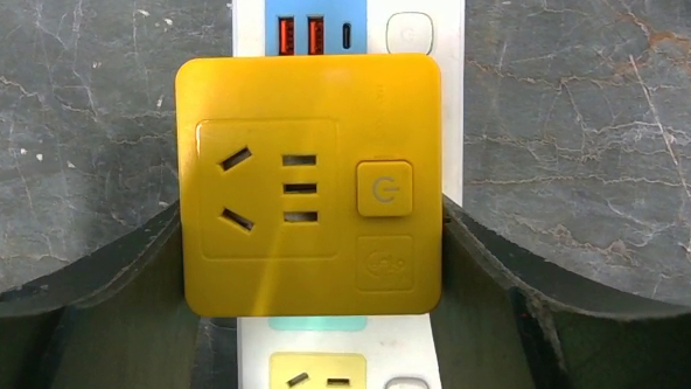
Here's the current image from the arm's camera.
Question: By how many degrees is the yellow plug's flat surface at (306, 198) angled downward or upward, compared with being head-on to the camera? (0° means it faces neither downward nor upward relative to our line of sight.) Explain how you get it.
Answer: Normal (right, down, forward): [0.04, 0.15, -0.99]
Result: 9 deg downward

